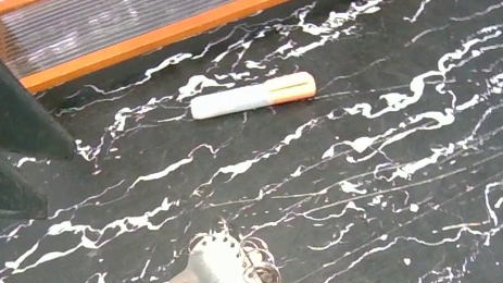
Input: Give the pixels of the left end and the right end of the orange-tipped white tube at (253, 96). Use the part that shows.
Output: (190, 110) and (315, 83)
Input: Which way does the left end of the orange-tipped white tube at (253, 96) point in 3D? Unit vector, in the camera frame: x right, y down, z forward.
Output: (-0.97, 0.20, 0.16)
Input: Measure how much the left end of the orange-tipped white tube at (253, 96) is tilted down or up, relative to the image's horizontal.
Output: 12° down
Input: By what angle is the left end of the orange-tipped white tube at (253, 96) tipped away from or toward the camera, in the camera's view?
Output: 8° away
